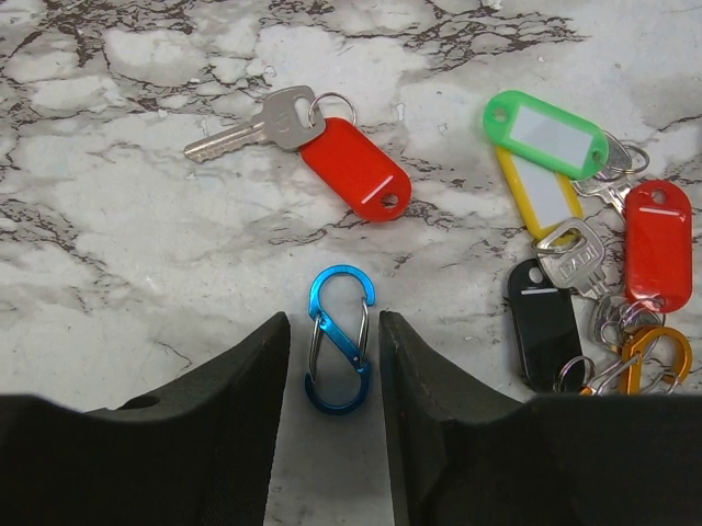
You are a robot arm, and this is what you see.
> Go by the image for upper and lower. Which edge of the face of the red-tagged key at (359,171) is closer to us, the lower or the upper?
lower
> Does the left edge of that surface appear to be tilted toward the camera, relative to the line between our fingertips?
no
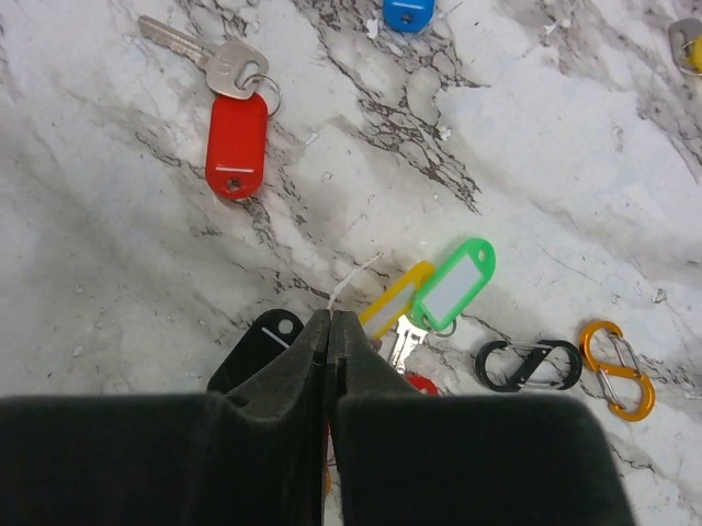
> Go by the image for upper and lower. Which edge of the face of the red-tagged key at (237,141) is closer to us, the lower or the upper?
lower
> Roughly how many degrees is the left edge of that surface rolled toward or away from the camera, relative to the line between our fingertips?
7 deg toward
